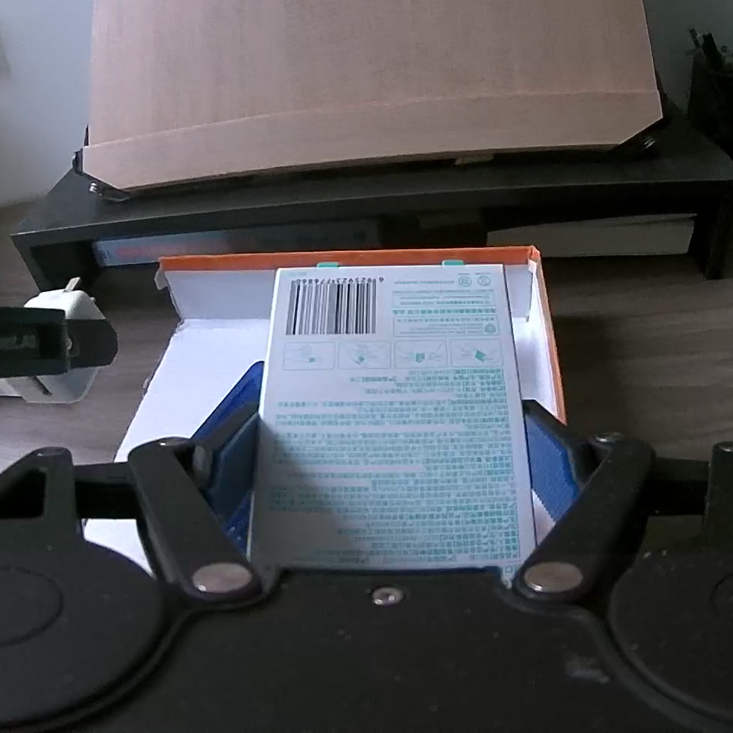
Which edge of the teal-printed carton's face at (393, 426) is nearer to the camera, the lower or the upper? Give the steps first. Normal (right, down, forward): (-0.06, -0.48, -0.88)
Result: the lower edge
